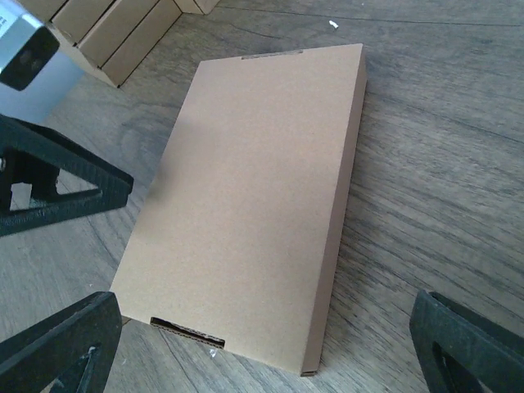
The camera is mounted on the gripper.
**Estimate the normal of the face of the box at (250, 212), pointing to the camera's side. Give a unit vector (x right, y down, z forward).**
(-0.37, -0.41, -0.84)

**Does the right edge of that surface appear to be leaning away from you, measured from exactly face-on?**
Nope.

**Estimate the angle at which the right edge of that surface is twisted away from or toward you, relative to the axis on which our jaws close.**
21 deg toward me.

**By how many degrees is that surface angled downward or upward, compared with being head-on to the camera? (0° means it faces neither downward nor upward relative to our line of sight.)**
24 deg upward.

